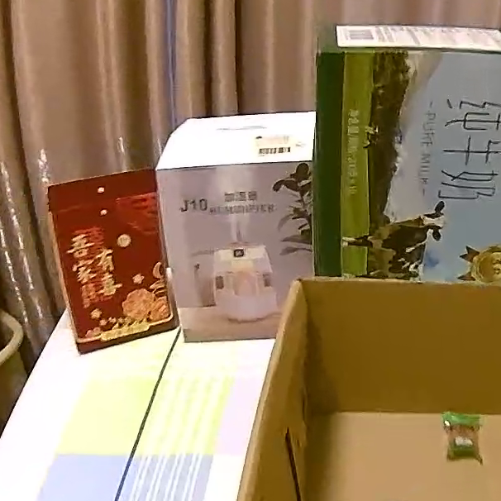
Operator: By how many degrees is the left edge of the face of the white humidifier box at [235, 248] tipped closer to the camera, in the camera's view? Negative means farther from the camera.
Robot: -7
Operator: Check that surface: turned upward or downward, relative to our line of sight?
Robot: downward
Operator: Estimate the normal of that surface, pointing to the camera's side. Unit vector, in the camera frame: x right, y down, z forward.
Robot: (-0.09, 0.49, -0.87)
